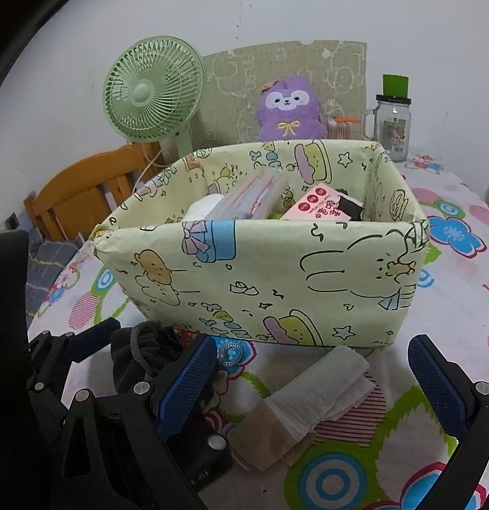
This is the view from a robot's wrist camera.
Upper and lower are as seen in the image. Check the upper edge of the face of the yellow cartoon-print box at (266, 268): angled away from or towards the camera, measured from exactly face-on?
towards the camera
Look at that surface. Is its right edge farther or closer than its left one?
closer
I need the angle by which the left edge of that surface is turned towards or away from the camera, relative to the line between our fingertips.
away from the camera by 3 deg
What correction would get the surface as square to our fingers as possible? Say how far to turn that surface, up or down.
turn it up by 29 deg
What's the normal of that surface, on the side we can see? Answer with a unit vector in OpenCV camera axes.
[-0.25, 0.65, -0.72]
